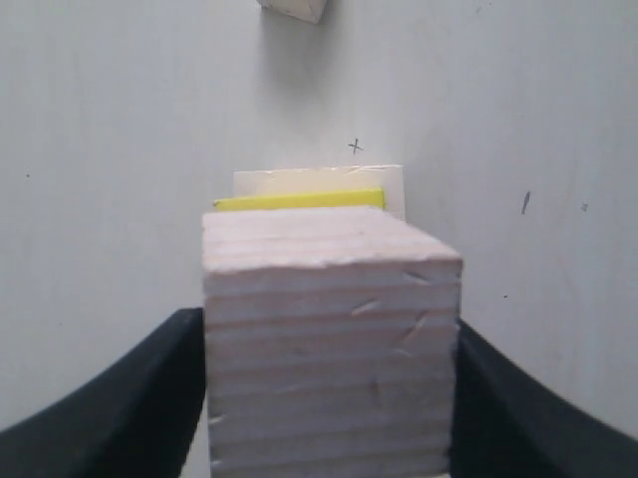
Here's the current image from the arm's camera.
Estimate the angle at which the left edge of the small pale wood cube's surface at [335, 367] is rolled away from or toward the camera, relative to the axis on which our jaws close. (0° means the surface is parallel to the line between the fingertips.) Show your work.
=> Normal (right, down, forward): (0.19, 0.21, -0.96)
Line between the fingertips: (1.00, 0.00, 0.00)
Result: Toward the camera by 11 deg.
